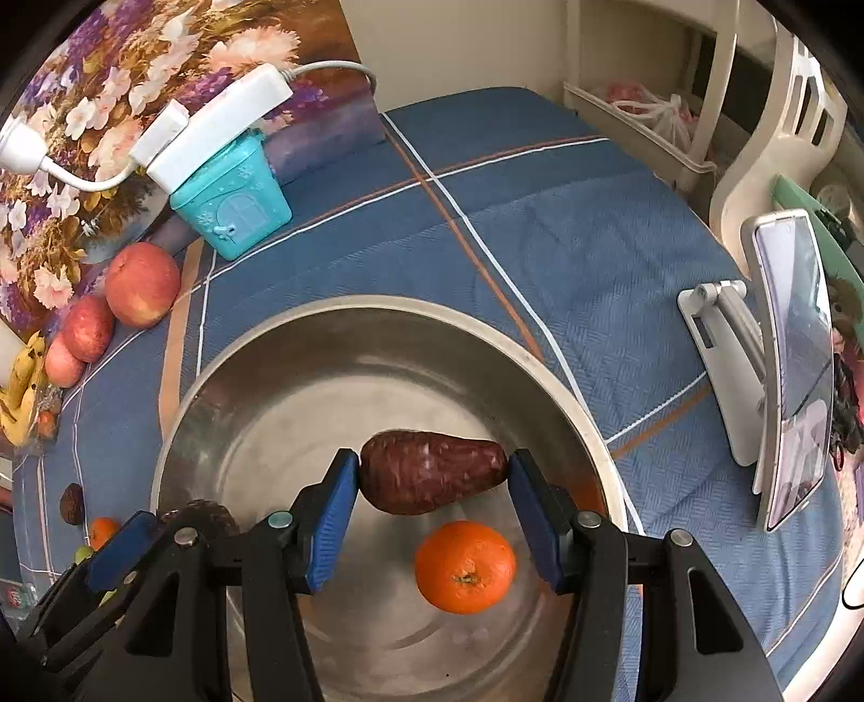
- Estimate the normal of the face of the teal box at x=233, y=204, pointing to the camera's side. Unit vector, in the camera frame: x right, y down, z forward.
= x=0.52, y=0.76, z=-0.40
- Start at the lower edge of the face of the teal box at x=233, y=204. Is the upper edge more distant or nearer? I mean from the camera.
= nearer
